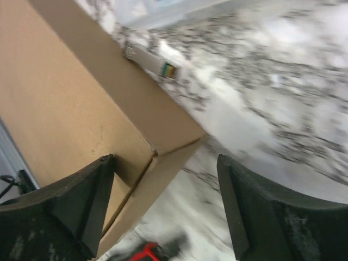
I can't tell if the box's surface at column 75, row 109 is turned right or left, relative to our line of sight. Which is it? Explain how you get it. Normal (right, down, forward): [-0.60, 0.20, -0.78]
Result: Left
